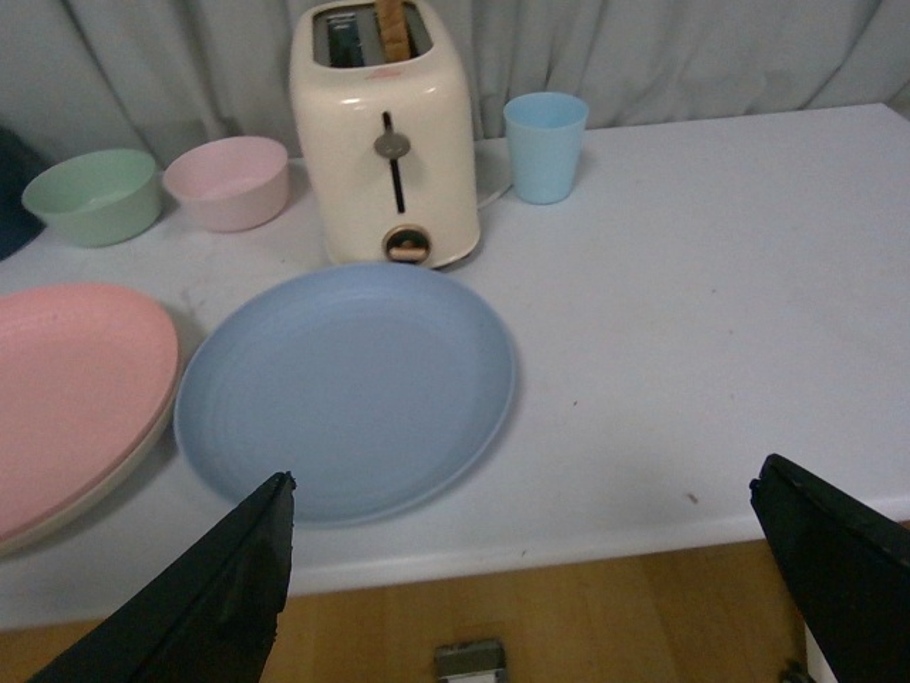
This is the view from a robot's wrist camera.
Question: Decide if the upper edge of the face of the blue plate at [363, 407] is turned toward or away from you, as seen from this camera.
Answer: away

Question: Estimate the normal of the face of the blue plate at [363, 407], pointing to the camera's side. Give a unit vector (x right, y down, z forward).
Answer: (-0.04, -0.69, -0.72)

